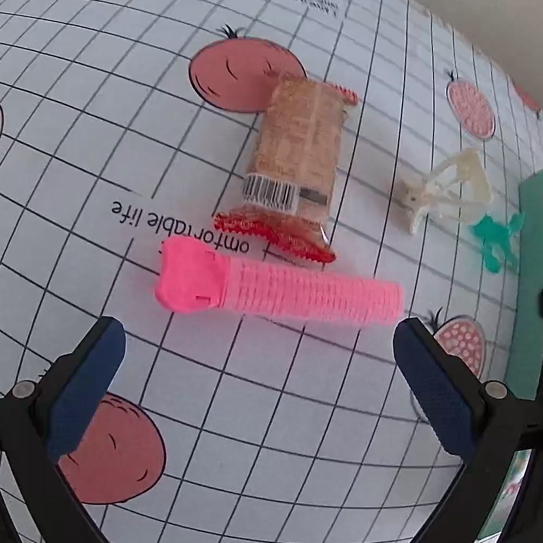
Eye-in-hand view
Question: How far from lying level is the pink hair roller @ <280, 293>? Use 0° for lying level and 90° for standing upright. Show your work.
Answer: Ends: right <403, 308>; left <156, 272>
Axis, left to right (right, down, forward): x=0.94, y=0.16, z=0.29
Up: x=0.27, y=-0.13, z=-0.95
Result: 2 degrees

